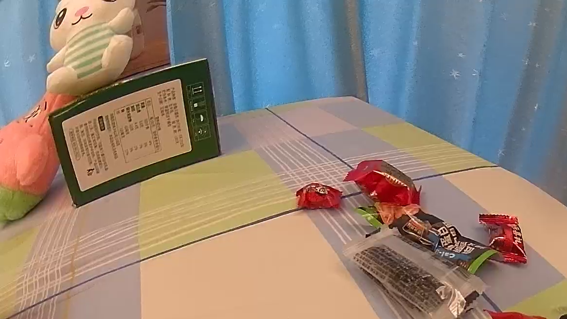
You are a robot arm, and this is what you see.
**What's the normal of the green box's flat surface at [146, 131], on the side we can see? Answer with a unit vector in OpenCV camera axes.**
[0.30, 0.27, -0.91]

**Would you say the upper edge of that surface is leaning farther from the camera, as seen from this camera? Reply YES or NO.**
NO

